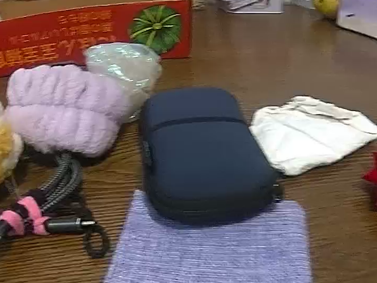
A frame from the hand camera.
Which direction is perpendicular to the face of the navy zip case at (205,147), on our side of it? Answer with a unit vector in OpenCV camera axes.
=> [-0.01, -0.86, -0.51]
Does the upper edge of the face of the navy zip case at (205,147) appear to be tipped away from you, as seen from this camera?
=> yes
